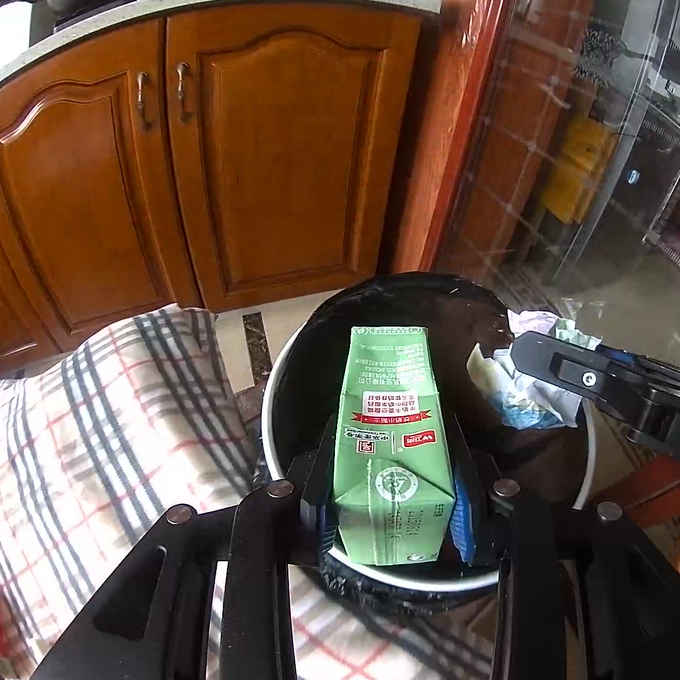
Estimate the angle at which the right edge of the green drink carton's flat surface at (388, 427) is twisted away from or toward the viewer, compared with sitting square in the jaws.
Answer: 1 deg toward
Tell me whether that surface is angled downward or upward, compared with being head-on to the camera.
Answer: up
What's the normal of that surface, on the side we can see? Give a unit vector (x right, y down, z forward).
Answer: (-0.09, -0.83, -0.55)
